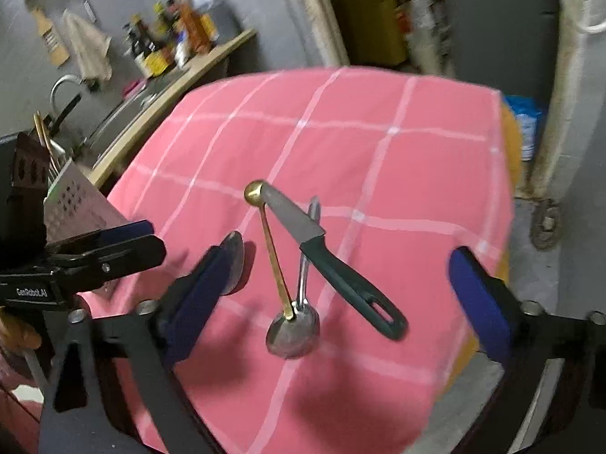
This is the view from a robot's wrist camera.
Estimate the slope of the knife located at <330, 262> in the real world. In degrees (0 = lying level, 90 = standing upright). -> 3°
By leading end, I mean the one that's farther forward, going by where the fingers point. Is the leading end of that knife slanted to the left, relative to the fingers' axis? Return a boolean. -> true
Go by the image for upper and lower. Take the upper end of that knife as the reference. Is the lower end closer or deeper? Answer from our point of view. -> closer
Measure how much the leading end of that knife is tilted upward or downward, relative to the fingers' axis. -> 18° upward
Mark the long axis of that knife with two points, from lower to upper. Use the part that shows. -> <402, 337> and <262, 183>
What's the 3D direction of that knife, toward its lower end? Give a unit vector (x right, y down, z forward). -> x=0.50, y=0.58, z=-0.64
